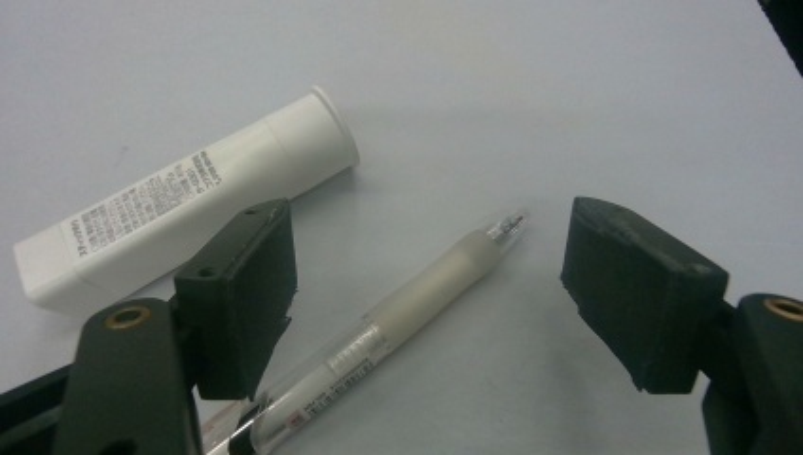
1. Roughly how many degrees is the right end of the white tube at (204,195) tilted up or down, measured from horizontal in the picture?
Up by 30°
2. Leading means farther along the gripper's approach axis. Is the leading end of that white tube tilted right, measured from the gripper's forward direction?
Yes
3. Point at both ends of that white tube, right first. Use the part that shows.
(340,117) and (26,295)
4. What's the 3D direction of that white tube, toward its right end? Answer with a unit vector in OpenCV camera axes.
x=0.82, y=-0.53, z=0.19
